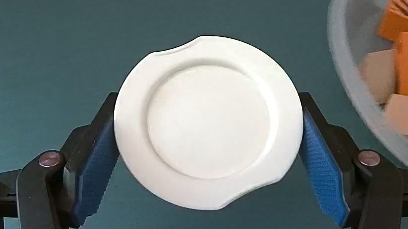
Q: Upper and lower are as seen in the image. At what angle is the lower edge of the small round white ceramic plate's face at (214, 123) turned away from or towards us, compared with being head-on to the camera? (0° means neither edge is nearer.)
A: 16° towards us
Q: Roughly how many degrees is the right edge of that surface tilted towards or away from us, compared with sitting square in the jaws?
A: 1° towards us
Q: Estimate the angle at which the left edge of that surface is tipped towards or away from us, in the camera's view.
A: 0°
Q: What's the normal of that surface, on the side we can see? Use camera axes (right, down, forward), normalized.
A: (-0.03, -0.31, -0.95)
